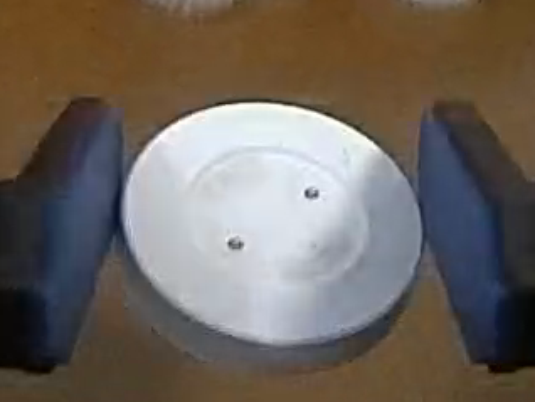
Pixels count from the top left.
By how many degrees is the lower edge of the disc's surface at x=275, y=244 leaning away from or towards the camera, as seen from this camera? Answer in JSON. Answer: {"direction": "towards", "degrees": 32}
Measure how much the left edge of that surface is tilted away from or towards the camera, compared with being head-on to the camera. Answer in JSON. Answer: {"direction": "towards", "degrees": 2}
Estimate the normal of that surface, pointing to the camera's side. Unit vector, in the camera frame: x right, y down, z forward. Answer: x=0.02, y=-0.56, z=-0.83
